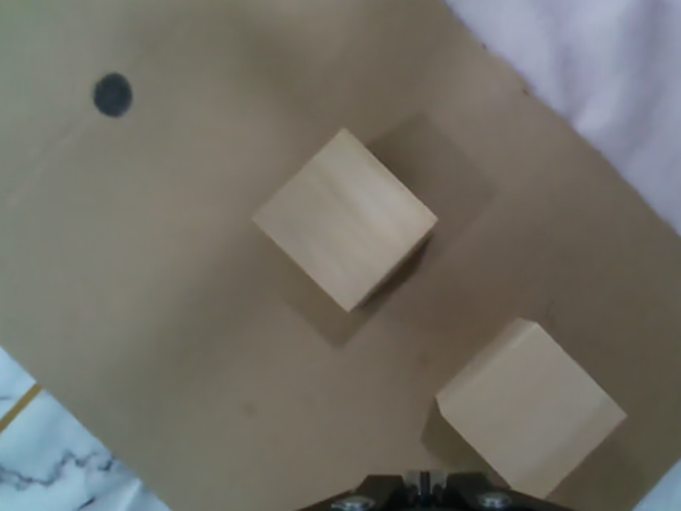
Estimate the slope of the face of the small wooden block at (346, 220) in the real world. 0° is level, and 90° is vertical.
2°
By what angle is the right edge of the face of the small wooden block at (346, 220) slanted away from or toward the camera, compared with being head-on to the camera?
6° toward the camera
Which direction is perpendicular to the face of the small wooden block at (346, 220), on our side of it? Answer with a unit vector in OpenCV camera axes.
[-0.11, -0.06, -0.99]
